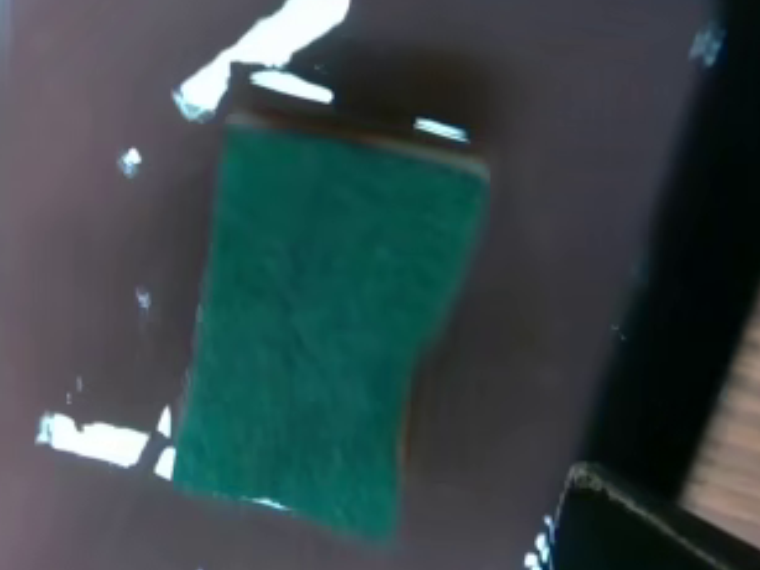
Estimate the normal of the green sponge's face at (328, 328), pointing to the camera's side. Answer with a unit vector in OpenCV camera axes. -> [0.00, 0.32, -0.95]
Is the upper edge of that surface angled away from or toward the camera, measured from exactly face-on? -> Toward
